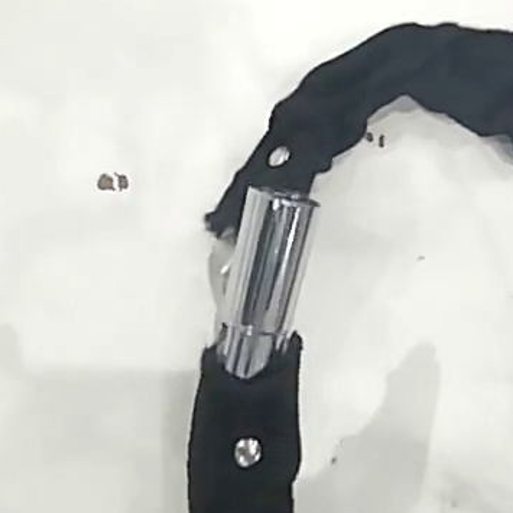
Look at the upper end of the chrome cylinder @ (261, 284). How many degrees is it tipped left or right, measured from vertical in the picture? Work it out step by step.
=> Ends: upper (282, 191); lower (239, 378)
Result: Right by 13 deg
